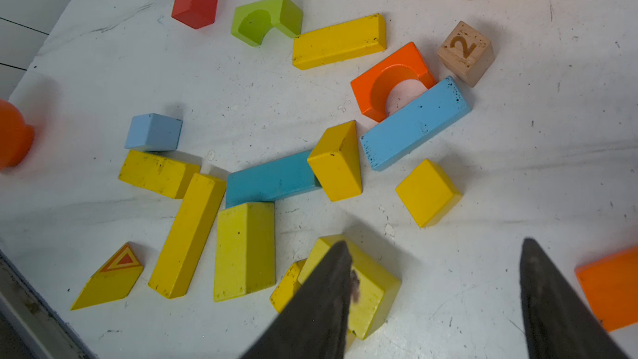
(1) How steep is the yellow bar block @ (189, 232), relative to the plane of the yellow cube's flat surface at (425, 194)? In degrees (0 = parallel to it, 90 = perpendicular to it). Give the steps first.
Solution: Ends: upper (210, 175); lower (163, 298)
Axis, lower to upper (right, down, forward): (0.26, -0.96, -0.09)
Other normal: (-0.57, -0.05, -0.82)
Result: 2 degrees.
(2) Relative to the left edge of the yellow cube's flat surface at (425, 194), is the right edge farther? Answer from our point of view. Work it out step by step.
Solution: Normal (right, down, forward): (-0.57, -0.05, -0.82)
Result: No.
